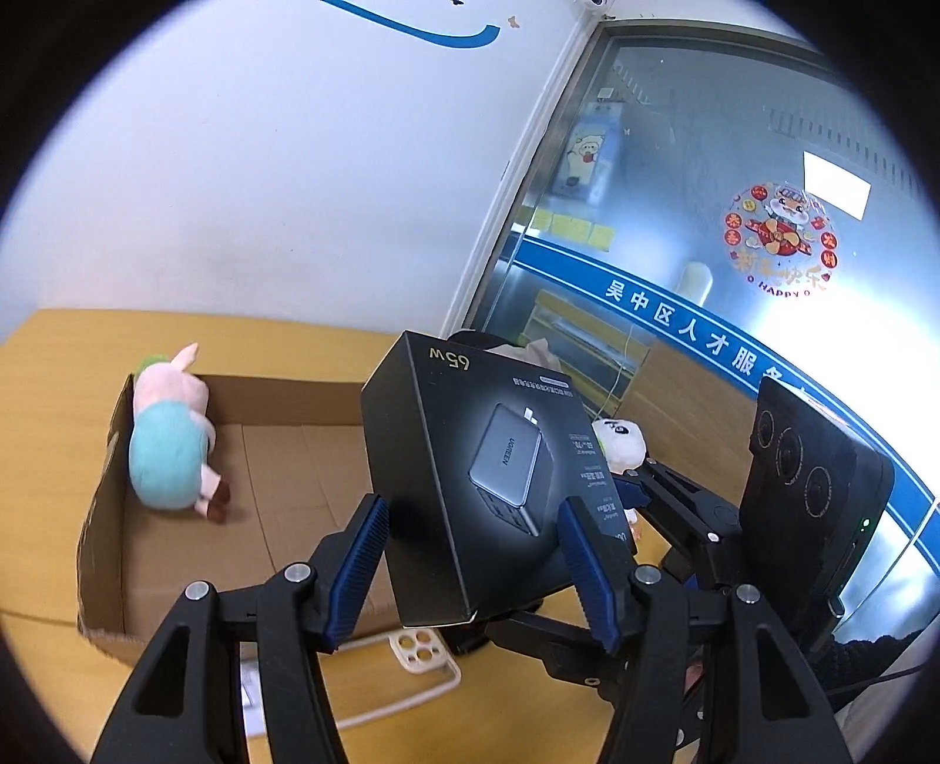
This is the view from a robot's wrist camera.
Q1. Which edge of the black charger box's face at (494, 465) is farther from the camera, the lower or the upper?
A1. Upper

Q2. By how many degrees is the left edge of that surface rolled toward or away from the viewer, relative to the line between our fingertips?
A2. 34 degrees toward

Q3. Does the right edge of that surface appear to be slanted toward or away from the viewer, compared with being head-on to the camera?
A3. Away

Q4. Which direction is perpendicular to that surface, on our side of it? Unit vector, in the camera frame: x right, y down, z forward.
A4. (0.56, -0.52, -0.64)

